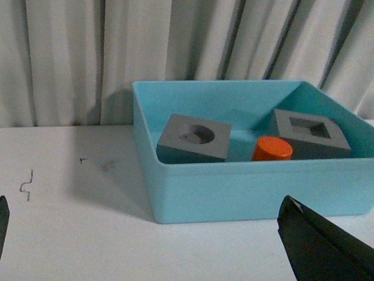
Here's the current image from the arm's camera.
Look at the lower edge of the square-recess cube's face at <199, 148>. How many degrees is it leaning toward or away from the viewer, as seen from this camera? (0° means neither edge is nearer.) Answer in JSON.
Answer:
{"direction": "toward", "degrees": 56}
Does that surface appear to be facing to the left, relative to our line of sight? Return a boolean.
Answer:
false
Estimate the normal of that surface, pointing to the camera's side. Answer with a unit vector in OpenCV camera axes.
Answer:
(0.11, -0.83, -0.54)
